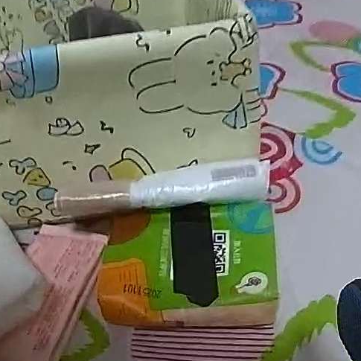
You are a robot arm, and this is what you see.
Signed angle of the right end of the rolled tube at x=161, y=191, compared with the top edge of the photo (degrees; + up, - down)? 8
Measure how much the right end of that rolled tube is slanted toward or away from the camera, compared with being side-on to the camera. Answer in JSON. {"direction": "away", "degrees": 2}
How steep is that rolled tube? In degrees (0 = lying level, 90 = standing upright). 1°.
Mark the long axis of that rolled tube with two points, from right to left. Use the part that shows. x=272, y=174 and x=51, y=206
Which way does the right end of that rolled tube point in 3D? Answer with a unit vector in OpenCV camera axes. [0.99, -0.14, 0.07]
